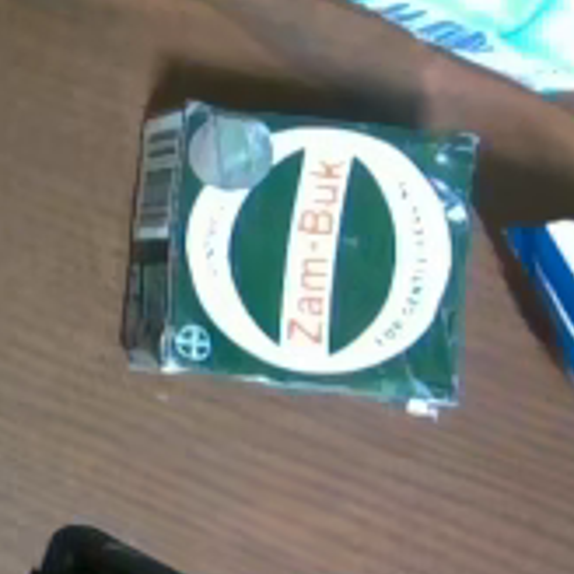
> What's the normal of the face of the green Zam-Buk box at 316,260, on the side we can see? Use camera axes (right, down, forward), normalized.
(0.46, 0.02, -0.89)
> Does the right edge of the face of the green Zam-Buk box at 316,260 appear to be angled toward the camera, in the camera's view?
No.
